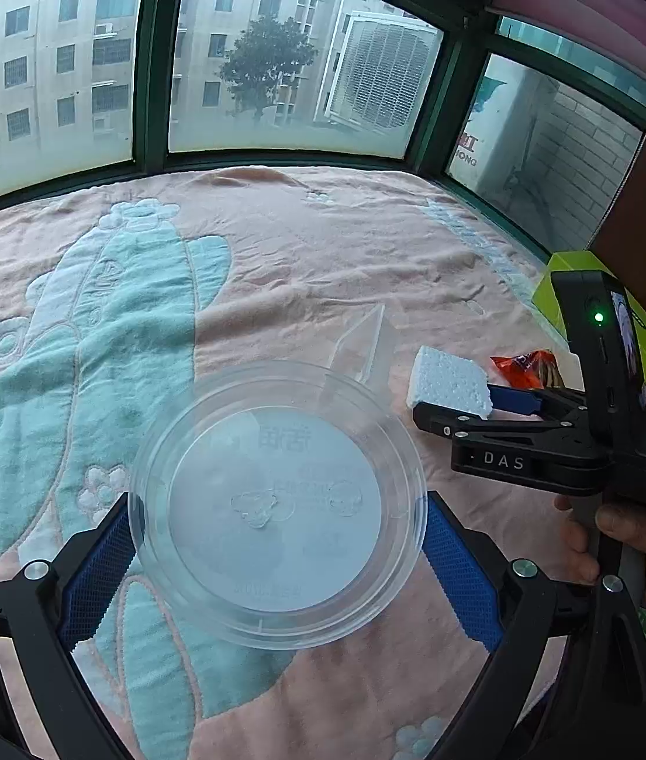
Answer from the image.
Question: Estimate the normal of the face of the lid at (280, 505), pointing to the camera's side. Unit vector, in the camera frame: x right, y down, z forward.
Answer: x=0.14, y=-0.39, z=-0.91

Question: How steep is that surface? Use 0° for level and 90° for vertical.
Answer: 17 deg

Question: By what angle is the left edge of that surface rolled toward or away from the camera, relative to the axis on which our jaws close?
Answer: 1 deg toward

